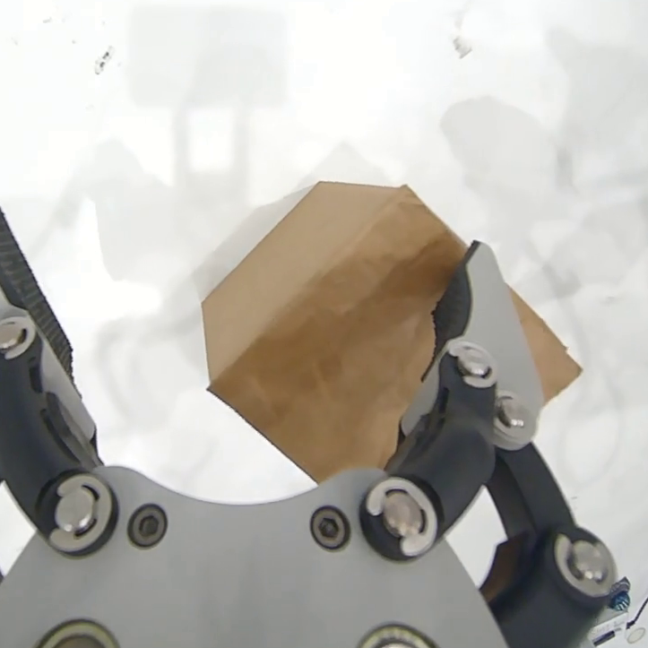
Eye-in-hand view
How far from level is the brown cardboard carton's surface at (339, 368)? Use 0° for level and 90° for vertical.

4 degrees

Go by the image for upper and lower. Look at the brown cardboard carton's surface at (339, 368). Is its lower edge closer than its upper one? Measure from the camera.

nope

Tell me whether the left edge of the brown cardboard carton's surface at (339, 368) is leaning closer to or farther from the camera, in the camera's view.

closer

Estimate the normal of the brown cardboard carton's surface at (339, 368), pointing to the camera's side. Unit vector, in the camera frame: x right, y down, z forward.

x=0.28, y=0.31, z=-0.91

